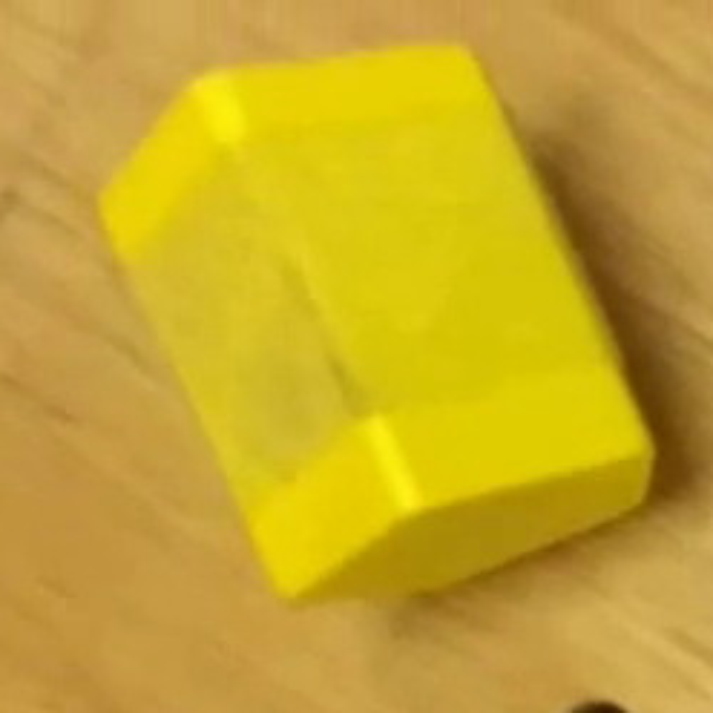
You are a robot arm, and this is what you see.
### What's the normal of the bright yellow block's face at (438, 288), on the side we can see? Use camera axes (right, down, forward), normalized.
(0.21, -0.35, -0.92)

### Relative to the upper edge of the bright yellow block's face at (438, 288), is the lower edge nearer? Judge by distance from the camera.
Yes

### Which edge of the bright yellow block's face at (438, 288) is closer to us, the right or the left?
Left

